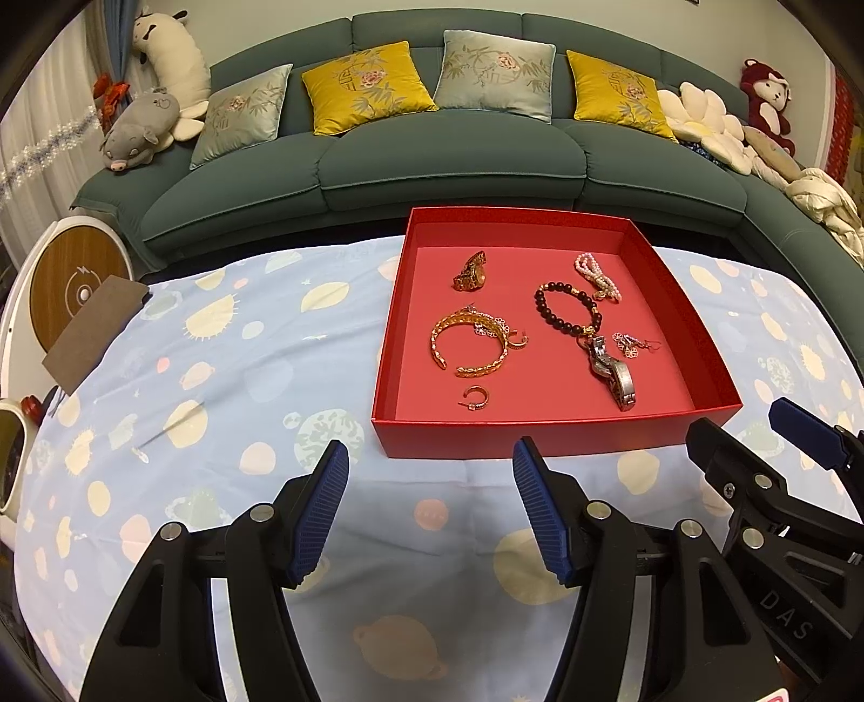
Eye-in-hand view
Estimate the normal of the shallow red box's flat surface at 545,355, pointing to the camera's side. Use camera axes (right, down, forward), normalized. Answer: [-0.06, -0.65, -0.76]
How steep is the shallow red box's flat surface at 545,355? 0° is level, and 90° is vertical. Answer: 1 degree
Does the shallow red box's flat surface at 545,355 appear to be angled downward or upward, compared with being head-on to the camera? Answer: up
